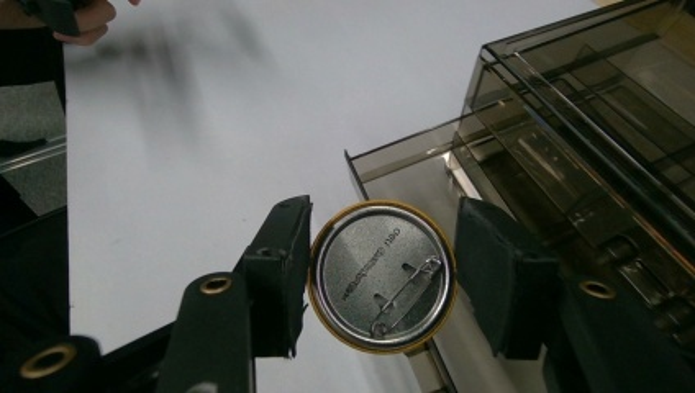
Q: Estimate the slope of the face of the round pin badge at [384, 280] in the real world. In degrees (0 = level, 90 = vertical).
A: 15°.
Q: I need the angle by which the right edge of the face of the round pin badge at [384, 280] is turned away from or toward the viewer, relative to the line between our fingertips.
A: 2° toward.
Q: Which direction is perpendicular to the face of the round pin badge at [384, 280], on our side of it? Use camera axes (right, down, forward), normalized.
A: [-0.03, -0.29, -0.96]
